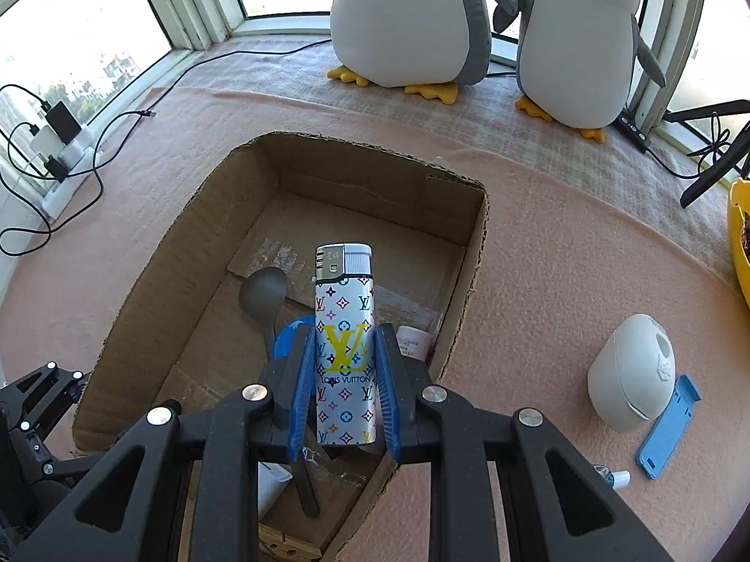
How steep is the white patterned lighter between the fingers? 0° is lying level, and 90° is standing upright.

13°

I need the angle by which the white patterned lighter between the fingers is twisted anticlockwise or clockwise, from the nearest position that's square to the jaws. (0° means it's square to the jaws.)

2° anticlockwise

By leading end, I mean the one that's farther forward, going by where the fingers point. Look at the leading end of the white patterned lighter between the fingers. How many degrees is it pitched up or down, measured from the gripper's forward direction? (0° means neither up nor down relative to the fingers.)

59° up

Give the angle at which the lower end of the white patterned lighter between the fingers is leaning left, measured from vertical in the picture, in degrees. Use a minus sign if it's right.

-2

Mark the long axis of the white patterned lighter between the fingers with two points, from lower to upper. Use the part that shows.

(347, 446) and (342, 243)

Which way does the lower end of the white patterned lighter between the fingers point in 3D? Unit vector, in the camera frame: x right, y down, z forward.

[0.05, 0.98, -0.18]

